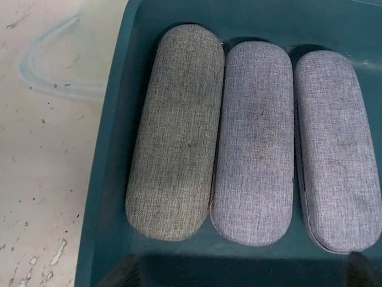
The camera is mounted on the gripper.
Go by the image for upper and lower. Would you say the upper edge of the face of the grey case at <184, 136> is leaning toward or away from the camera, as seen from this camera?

Away

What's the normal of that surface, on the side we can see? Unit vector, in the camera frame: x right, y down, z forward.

(0.04, -0.16, -0.99)

